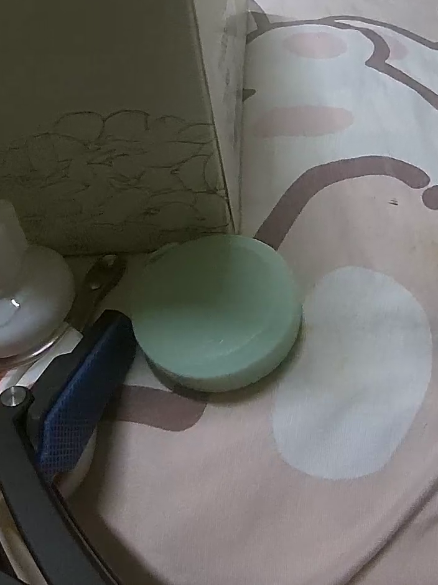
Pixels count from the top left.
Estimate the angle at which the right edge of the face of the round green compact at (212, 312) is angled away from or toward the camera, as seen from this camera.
15 deg toward the camera
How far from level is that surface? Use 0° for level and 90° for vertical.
2 deg
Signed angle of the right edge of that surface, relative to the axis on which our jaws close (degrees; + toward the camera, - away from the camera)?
4
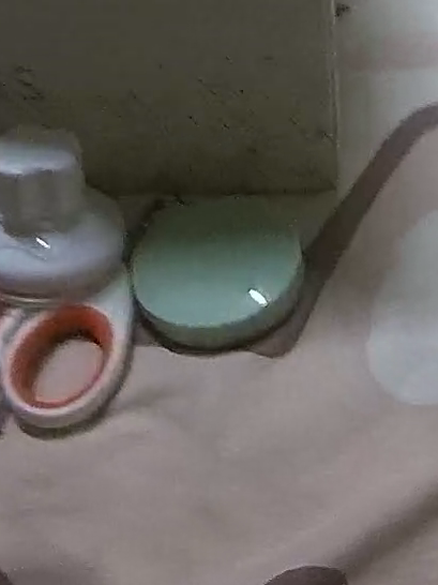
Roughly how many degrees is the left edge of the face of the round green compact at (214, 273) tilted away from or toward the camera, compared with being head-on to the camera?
13 deg away from the camera
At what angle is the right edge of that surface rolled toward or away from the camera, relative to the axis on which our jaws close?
10 deg toward the camera
